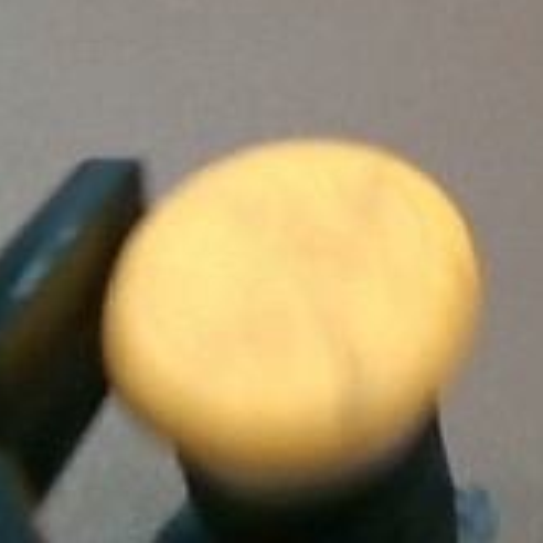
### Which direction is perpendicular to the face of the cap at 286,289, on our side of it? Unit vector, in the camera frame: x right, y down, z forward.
[-0.14, -0.60, -0.79]

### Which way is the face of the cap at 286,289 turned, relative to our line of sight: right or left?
Left

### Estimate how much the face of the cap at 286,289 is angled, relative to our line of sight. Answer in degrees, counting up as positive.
37

